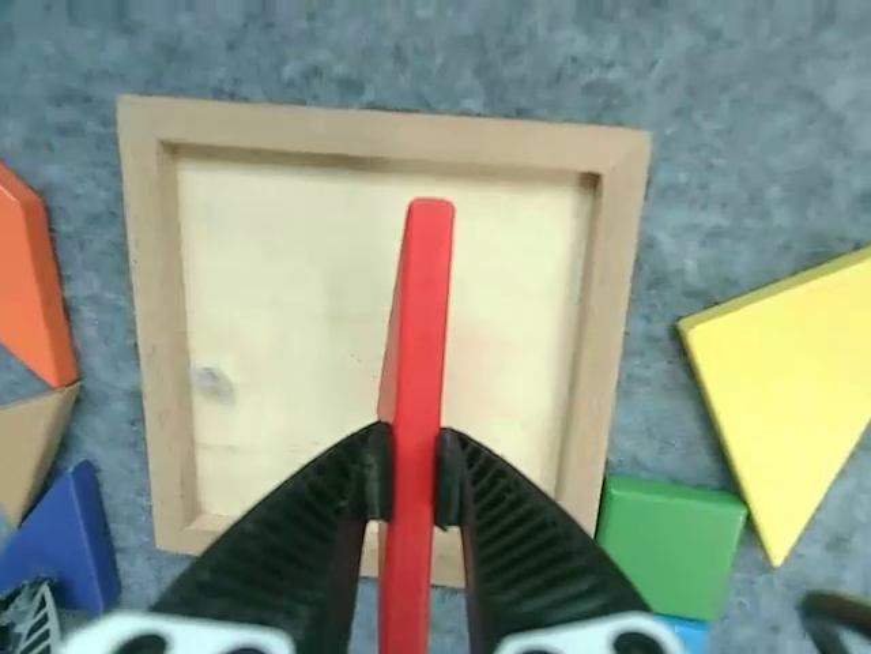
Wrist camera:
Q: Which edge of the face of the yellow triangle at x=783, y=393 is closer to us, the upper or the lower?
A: upper
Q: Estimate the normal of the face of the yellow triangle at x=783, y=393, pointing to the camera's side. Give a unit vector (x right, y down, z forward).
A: x=-0.11, y=0.25, z=-0.96
